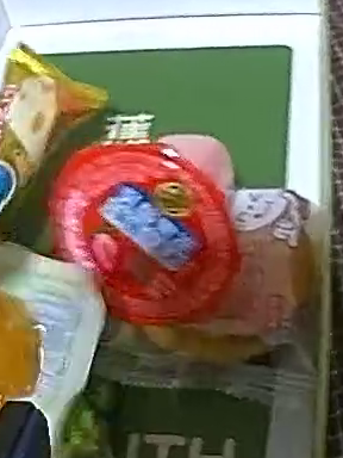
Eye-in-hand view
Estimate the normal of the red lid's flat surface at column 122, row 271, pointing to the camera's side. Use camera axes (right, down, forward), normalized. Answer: [-0.22, 0.13, -0.97]
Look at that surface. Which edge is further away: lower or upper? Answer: lower
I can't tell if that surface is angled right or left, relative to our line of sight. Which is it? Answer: left
